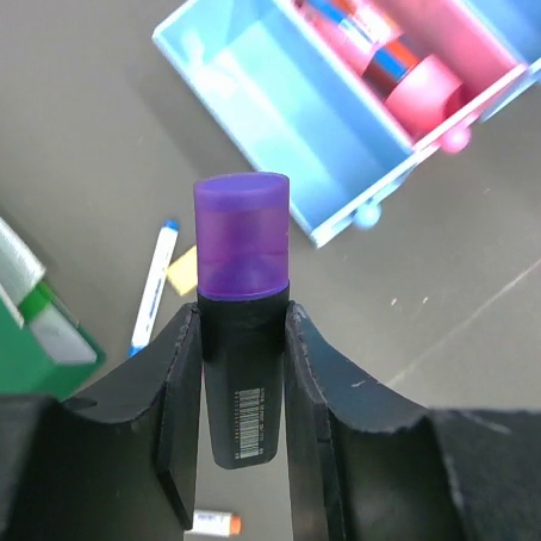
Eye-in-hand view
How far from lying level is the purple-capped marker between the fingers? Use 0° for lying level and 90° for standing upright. 28 deg.
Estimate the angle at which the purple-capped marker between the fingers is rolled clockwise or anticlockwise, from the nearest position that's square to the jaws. 0 deg.
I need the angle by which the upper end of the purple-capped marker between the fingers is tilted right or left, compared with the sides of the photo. 1 deg left.
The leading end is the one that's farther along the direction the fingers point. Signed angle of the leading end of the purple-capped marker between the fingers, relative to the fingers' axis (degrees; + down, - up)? -63
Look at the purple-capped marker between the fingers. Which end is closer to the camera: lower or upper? Upper.
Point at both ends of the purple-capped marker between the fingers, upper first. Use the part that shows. column 241, row 173 and column 245, row 467
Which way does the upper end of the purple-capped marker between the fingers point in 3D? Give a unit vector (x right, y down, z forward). x=0.01, y=-0.91, z=-0.42
